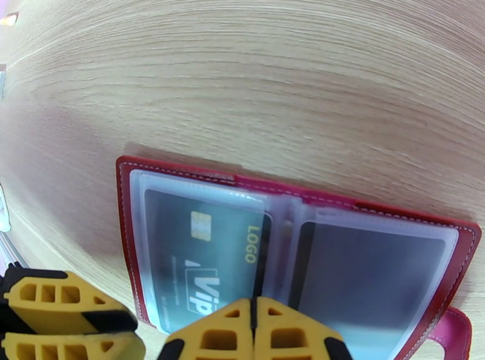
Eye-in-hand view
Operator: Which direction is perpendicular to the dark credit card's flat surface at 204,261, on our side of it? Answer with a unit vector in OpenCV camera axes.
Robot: (-0.32, 0.22, -0.92)
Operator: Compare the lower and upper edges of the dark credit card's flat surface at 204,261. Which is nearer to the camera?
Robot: upper
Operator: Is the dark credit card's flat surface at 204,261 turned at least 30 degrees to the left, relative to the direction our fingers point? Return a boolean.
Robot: false
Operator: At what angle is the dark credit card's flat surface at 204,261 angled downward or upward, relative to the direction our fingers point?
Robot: 14 degrees up
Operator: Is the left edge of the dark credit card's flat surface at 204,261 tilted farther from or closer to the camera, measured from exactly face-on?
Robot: farther
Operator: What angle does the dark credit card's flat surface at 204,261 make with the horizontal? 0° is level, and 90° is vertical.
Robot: 2 degrees
